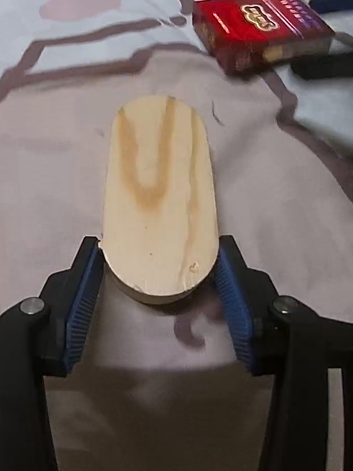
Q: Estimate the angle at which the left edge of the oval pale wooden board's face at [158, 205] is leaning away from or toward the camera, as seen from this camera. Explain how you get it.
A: Normal (right, down, forward): [0.11, -0.34, -0.93]
Result: 4 deg toward.
